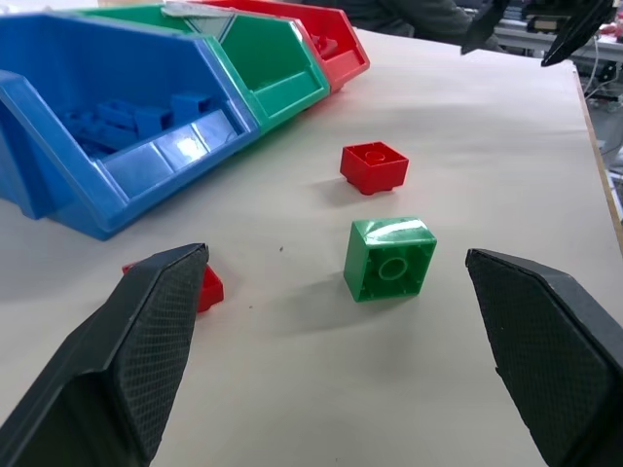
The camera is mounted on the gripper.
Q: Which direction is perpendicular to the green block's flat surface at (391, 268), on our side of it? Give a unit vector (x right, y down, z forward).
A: (0.24, 0.59, -0.77)
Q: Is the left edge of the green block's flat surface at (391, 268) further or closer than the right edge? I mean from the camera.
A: Closer
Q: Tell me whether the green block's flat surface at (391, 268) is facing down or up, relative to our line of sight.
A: Down
